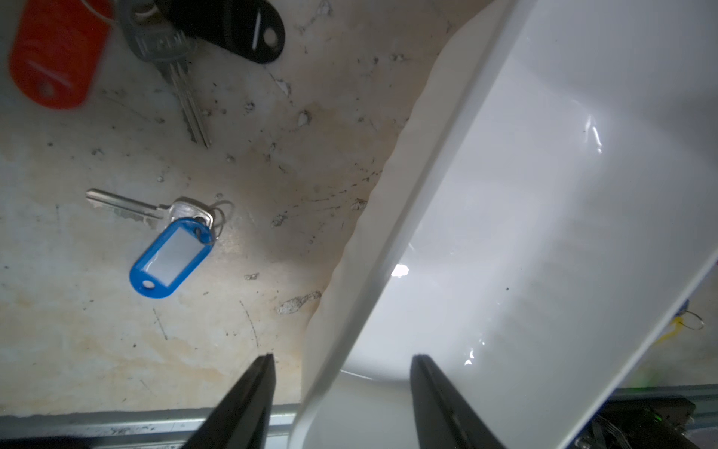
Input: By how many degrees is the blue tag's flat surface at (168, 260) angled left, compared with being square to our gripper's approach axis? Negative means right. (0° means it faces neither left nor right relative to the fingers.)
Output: -14
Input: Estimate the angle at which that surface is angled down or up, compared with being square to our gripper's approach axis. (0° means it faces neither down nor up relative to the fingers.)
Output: up by 8°
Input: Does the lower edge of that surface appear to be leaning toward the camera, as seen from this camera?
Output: no
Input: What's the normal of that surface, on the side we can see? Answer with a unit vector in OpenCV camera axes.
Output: [0.27, 0.31, -0.91]
